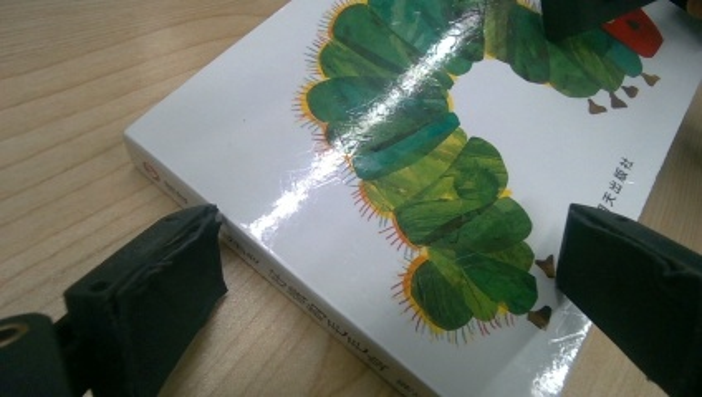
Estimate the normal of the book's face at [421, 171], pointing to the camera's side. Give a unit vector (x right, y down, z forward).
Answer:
[0.19, -0.37, -0.91]
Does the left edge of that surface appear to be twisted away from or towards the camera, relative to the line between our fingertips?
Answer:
Towards.
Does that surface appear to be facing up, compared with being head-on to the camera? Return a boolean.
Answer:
True
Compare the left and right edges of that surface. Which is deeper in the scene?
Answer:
Right.
